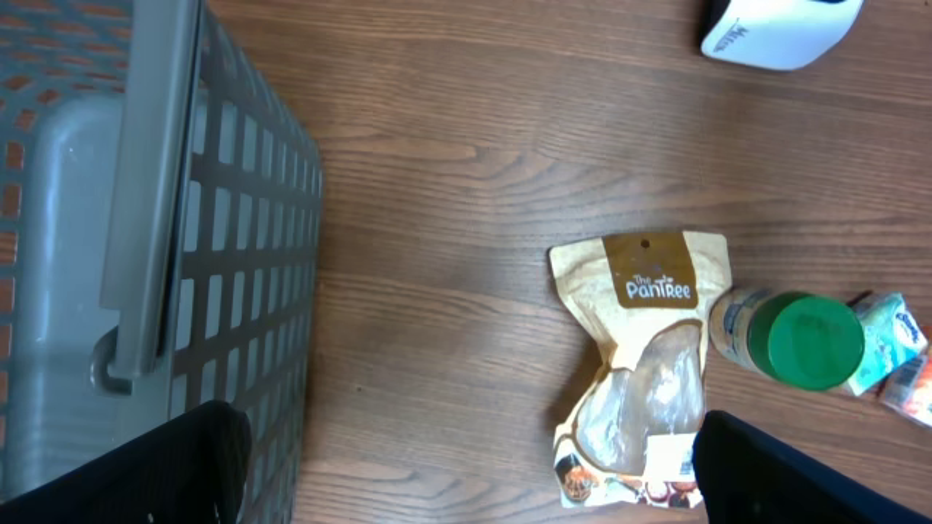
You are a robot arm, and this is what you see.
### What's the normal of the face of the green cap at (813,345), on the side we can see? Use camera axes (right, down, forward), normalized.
(-0.02, 0.02, -1.00)

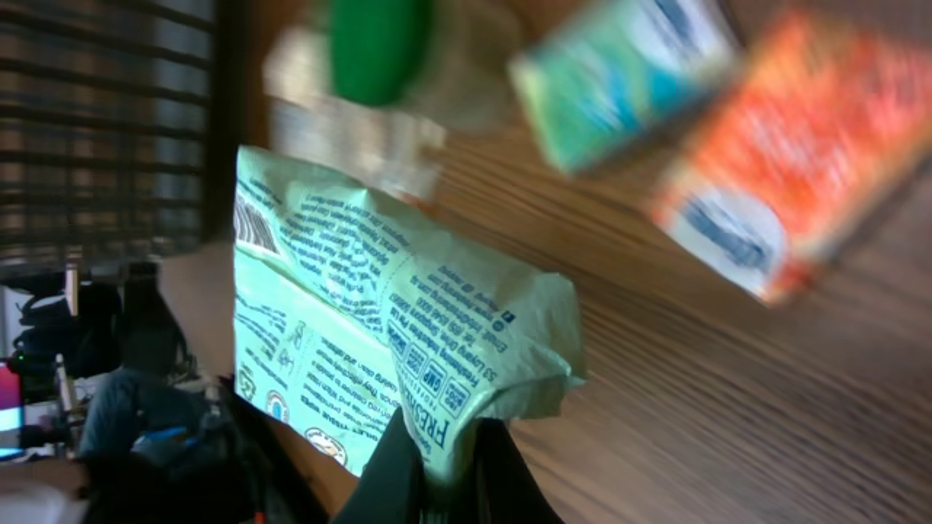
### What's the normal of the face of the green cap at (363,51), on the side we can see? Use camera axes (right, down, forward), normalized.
(-0.70, 0.05, -0.72)

